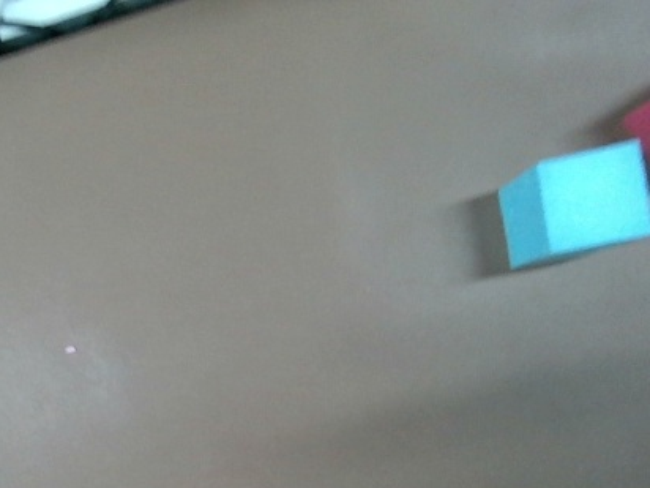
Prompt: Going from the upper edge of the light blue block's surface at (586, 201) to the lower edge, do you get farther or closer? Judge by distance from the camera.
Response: Closer.

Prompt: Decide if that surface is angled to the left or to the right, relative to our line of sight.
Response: To the right.

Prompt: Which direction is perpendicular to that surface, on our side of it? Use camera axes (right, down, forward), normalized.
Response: [0.14, -0.18, -0.97]

